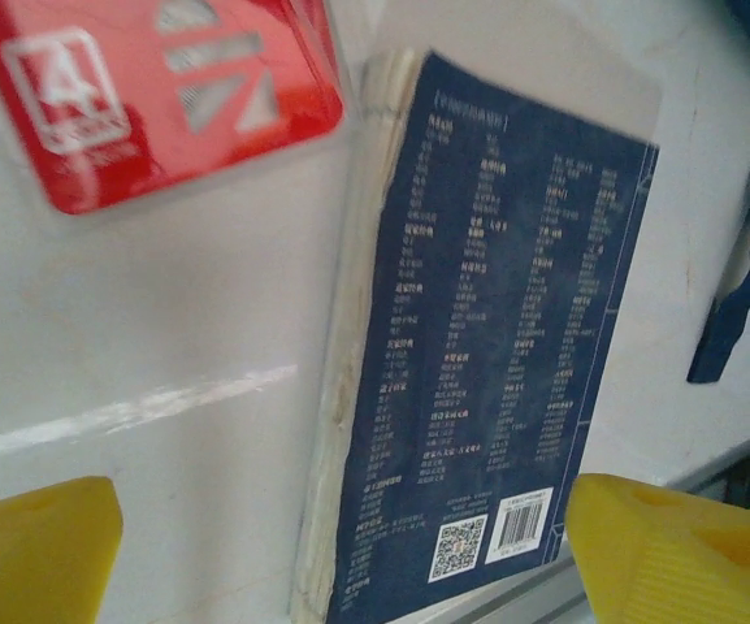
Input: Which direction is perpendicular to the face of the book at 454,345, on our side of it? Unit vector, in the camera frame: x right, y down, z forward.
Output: x=0.57, y=0.25, z=-0.79
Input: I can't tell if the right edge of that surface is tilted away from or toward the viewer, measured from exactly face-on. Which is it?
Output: Away from the viewer.
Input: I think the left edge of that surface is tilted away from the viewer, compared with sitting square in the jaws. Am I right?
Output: Nope.
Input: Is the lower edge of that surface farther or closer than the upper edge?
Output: Farther.
